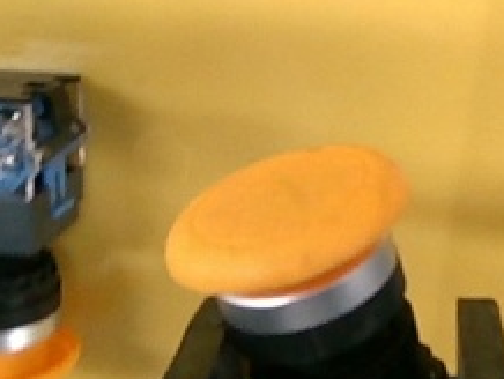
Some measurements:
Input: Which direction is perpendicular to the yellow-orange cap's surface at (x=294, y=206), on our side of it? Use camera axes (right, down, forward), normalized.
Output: x=-0.19, y=-0.84, z=-0.50
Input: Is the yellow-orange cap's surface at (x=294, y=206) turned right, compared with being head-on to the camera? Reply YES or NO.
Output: NO
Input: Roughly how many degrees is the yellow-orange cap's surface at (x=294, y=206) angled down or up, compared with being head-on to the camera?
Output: 58 degrees up
